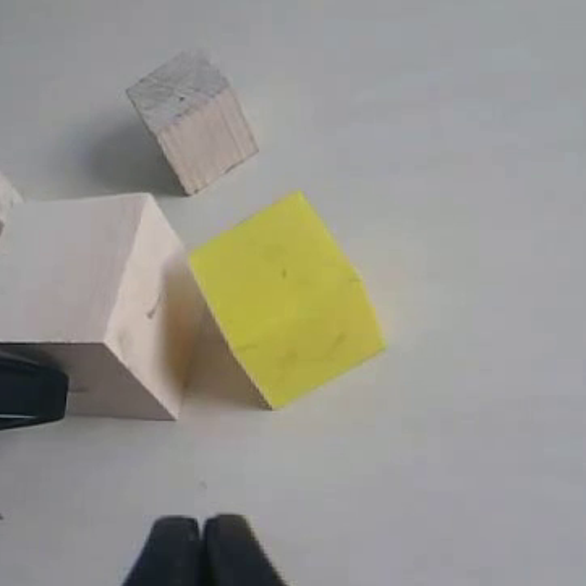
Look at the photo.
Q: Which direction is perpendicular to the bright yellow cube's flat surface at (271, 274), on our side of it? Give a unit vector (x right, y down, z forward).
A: x=-0.26, y=-0.53, z=-0.81
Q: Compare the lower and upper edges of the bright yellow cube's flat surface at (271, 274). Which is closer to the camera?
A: lower
